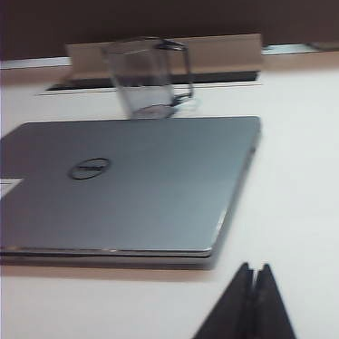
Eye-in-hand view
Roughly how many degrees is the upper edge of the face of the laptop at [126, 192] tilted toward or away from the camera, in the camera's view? Away from the camera by 57 deg.
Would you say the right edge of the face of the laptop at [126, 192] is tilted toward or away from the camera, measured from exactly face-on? Toward the camera.
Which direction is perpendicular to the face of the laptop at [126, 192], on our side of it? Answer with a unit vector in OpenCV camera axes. x=-0.22, y=-0.83, z=-0.51
